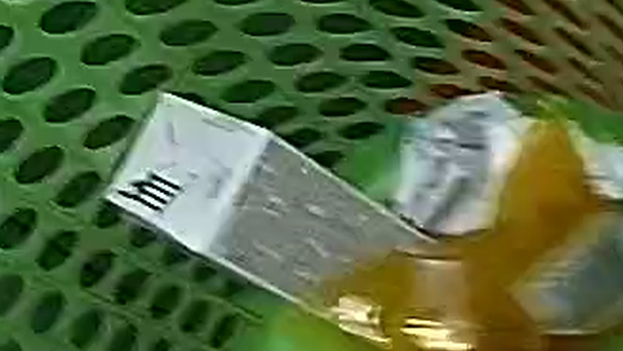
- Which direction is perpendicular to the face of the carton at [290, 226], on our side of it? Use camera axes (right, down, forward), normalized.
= [0.42, 0.14, -0.90]
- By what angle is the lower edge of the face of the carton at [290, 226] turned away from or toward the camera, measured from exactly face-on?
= 11 degrees away
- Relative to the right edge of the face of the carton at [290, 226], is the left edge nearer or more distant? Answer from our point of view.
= nearer
